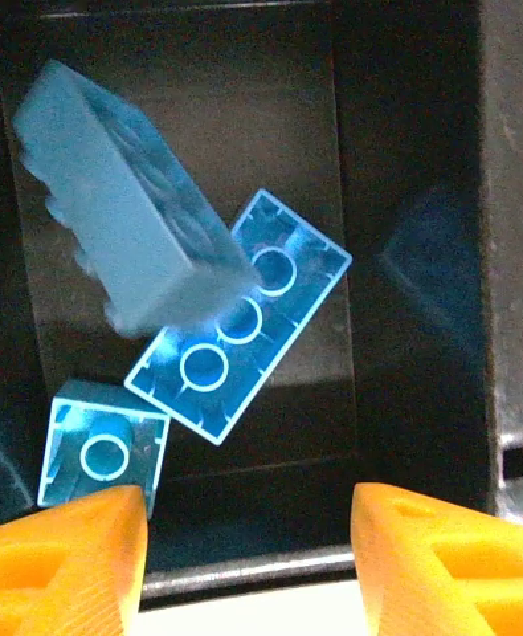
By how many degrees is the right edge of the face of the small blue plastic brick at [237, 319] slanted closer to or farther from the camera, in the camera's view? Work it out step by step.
Normal (right, down, forward): [0.07, 0.13, -0.99]
Result: Farther from the camera by 1 deg.
